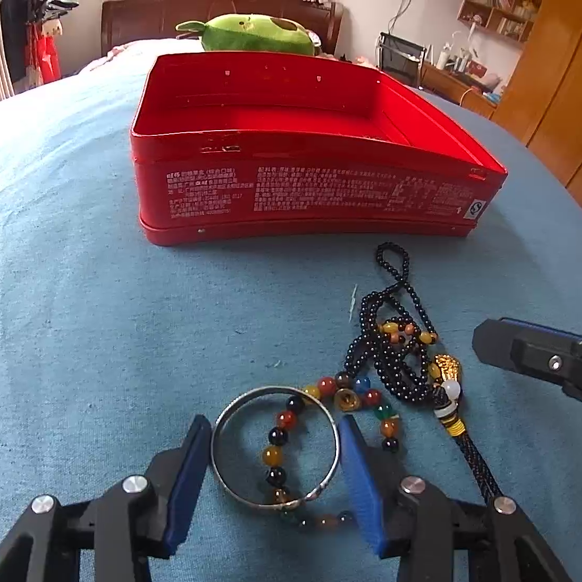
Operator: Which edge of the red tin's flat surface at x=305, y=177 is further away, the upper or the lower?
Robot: the lower edge
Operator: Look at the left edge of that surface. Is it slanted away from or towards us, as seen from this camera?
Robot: towards us
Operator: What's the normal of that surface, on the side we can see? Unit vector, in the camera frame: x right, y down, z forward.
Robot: (0.26, 0.78, -0.58)
